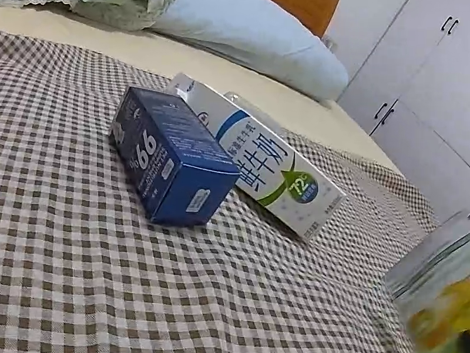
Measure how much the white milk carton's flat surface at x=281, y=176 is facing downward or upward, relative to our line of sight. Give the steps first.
Normal (right, down, forward): (0.01, 0.10, -0.99)
Result: 6° downward

